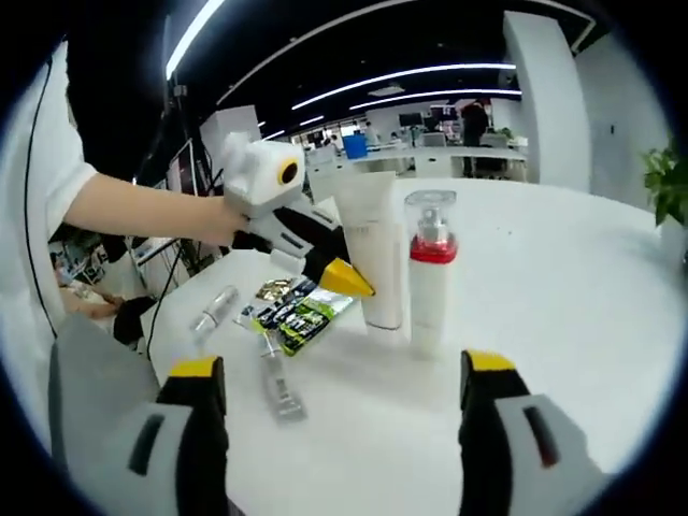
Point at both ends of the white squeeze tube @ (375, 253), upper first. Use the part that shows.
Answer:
(357, 174) and (389, 332)
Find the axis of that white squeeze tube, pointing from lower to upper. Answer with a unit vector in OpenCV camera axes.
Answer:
[-0.24, -0.89, -0.39]
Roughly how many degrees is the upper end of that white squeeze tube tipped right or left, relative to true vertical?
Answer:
Left by 2 degrees
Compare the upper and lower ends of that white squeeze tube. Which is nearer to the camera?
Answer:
Upper
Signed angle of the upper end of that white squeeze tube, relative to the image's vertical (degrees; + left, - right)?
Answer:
11
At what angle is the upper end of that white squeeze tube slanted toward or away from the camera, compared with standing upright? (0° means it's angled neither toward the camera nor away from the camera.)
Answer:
Away by 5 degrees
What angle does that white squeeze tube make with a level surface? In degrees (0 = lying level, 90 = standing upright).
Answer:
85 degrees
